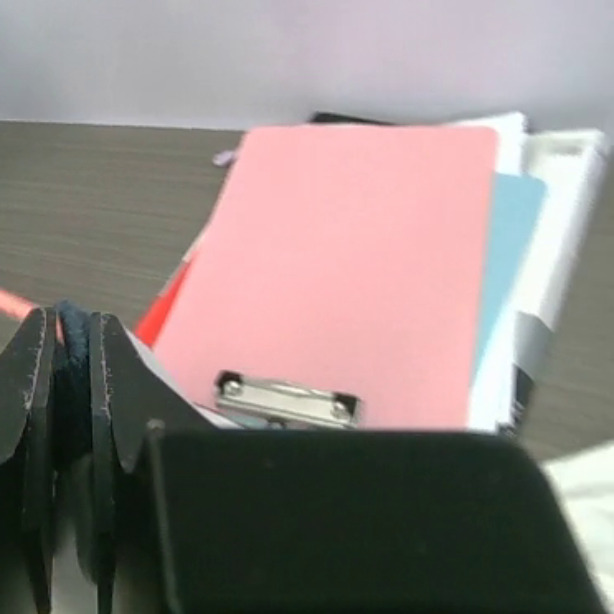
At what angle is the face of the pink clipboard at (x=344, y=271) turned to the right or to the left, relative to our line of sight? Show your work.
Normal (right, down, forward): x=-0.12, y=-0.60, z=-0.79
Result: Left by 7 degrees
